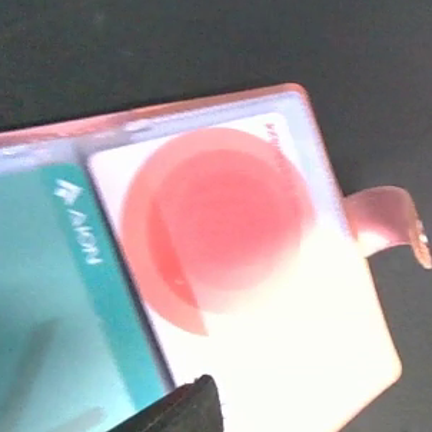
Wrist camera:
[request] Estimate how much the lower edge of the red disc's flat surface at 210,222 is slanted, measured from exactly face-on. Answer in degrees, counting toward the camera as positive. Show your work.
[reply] Normal (right, down, forward): x=0.52, y=-0.11, z=-0.84
Result: 7
